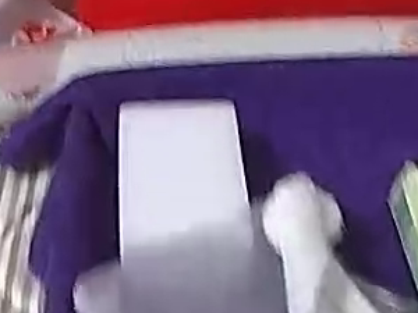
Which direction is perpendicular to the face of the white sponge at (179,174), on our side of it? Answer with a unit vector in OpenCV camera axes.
(0.02, -0.75, -0.66)
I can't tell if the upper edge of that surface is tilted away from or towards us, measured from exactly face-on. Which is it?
away
